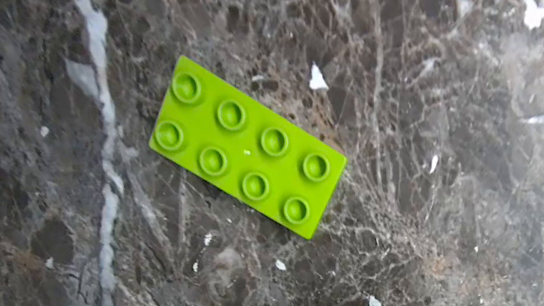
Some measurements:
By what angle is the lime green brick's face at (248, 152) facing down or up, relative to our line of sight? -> 4° up
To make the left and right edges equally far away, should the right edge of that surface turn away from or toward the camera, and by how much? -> turn it 17° away from the camera
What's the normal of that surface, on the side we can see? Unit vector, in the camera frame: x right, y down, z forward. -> x=-0.25, y=-0.07, z=-0.97
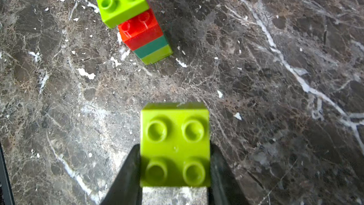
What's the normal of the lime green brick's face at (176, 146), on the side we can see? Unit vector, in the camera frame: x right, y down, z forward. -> x=0.01, y=0.06, z=-1.00
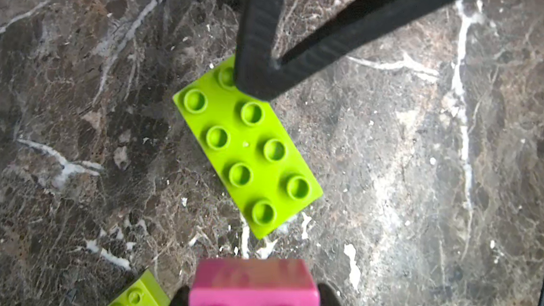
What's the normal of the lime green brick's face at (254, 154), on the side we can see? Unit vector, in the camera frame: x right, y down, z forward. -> x=0.10, y=0.09, z=-0.99
